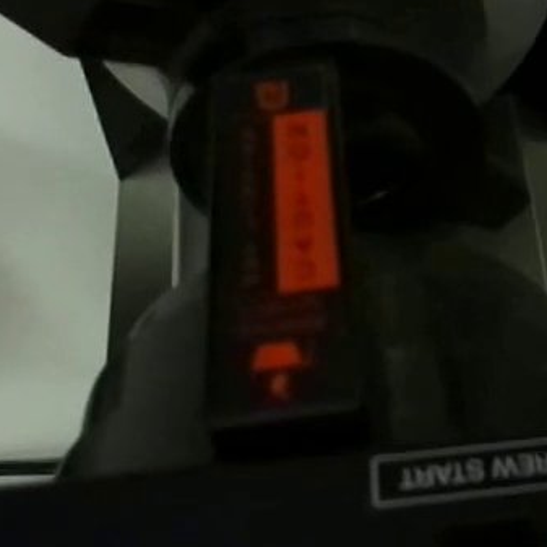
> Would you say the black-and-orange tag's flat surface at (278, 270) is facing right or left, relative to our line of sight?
left
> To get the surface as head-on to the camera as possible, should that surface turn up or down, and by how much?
turn it 37° down
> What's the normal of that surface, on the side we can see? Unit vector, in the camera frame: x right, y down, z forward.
x=-0.22, y=-0.58, z=-0.78
